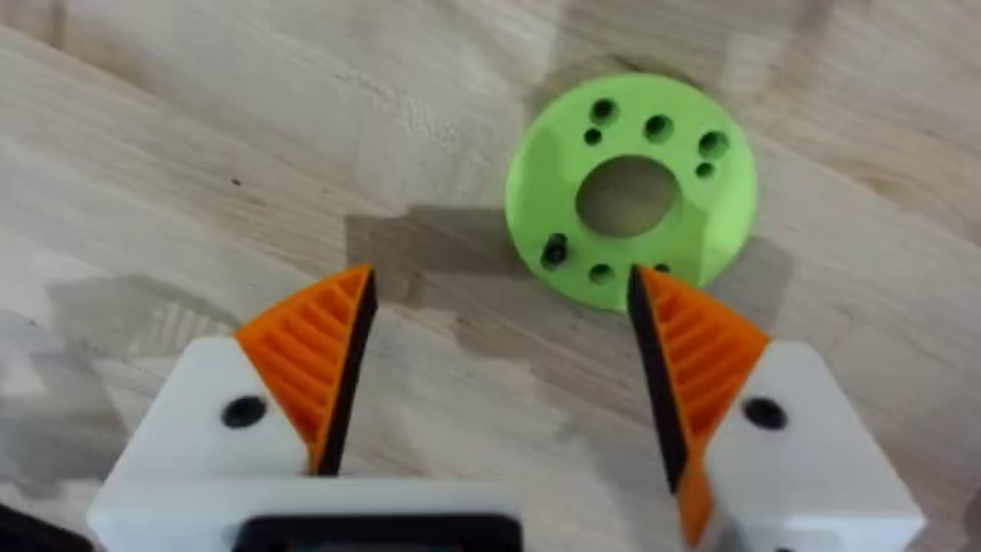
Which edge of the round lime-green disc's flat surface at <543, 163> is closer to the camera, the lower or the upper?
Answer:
Upper
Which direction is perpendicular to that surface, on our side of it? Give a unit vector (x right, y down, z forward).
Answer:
(-0.12, 0.40, -0.91)
